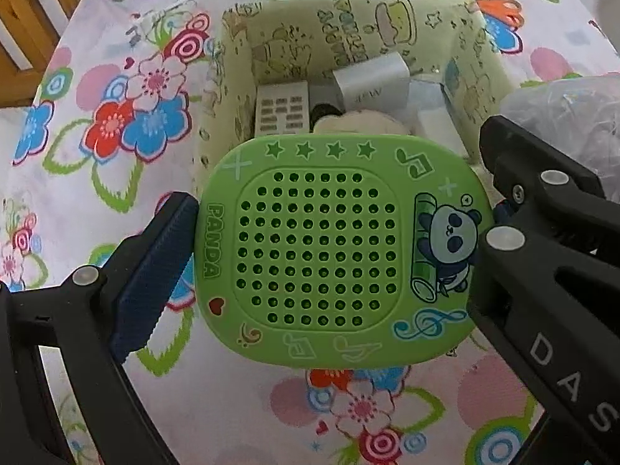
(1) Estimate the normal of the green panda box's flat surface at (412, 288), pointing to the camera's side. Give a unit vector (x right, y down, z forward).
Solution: (-0.10, -0.13, -0.99)
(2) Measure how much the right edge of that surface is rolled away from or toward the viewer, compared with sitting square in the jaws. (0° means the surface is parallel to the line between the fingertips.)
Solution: 2 deg toward.
